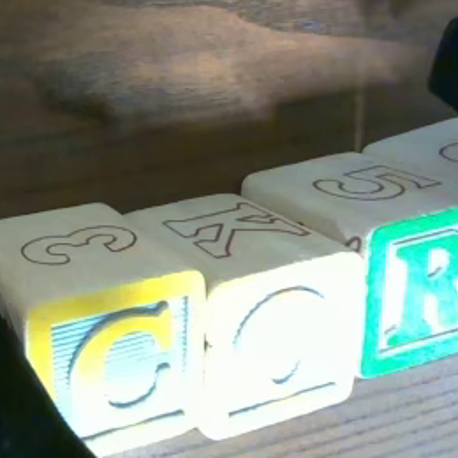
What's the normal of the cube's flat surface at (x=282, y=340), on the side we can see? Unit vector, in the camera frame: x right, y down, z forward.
(0.61, 0.33, -0.72)
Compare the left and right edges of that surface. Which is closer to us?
The left edge.
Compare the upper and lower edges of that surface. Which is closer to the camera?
The upper edge.
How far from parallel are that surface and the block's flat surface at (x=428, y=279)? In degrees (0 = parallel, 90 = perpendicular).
1 degree.
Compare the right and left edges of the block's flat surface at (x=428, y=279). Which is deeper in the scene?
The right edge.
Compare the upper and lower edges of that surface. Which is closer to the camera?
The upper edge.
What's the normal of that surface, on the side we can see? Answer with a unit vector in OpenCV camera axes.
(0.61, 0.32, -0.73)
